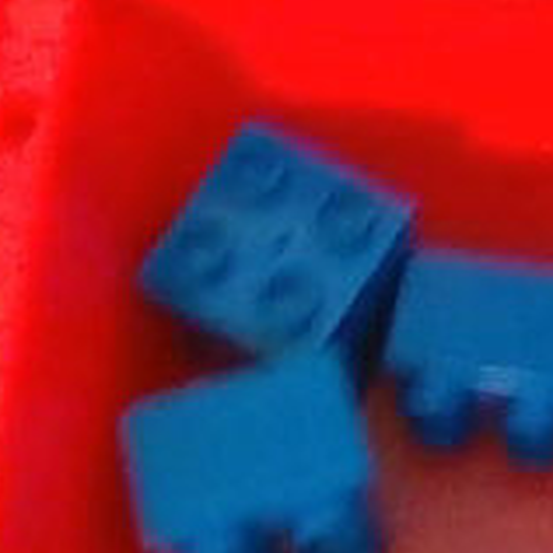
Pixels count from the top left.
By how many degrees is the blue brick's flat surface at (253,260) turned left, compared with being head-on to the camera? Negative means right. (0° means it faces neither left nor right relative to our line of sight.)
10

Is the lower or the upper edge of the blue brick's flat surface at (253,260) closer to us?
Lower.

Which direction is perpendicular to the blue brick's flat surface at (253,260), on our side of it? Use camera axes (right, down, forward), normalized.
x=-0.15, y=-0.29, z=-0.94

